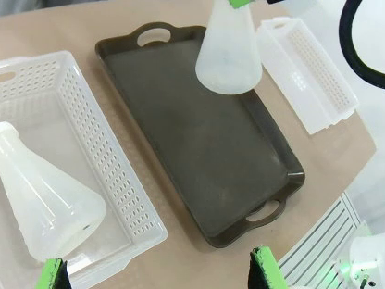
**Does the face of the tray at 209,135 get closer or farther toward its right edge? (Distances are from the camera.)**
Farther.

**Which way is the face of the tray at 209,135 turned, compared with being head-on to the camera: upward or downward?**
Upward.

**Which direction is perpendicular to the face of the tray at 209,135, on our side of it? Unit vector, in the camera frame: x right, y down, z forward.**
[0.49, -0.43, -0.76]

